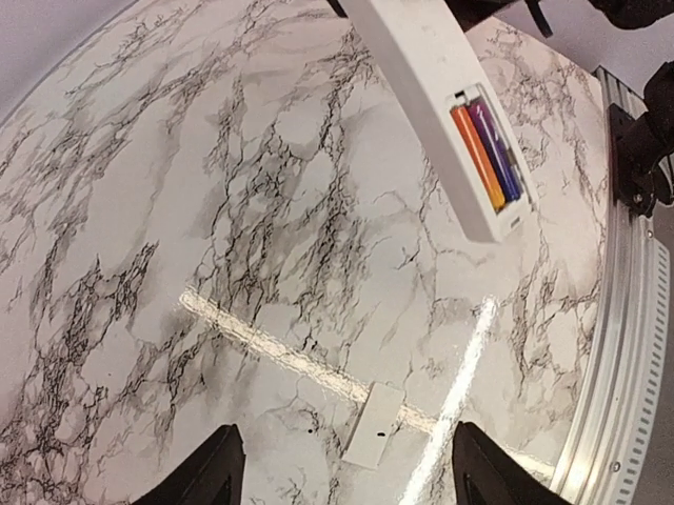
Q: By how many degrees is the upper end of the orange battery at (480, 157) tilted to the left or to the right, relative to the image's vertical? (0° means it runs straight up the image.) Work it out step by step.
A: Ends: upper (456, 108); lower (501, 208)
Result: 24 degrees left.
